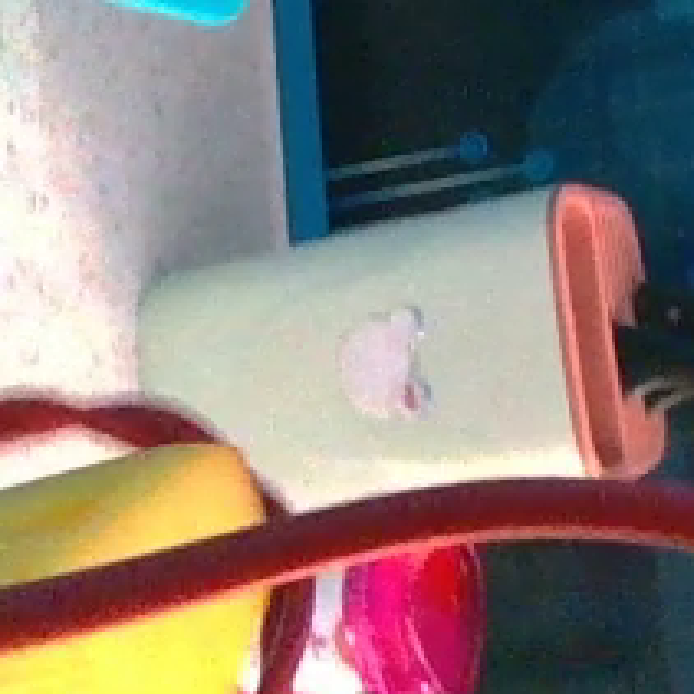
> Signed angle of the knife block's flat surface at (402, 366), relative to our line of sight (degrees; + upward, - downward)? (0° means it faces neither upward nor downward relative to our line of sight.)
-2
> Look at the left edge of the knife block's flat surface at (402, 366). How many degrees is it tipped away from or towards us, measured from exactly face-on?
27° away
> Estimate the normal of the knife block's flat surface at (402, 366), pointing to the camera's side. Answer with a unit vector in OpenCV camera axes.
x=-0.49, y=0.02, z=-0.87
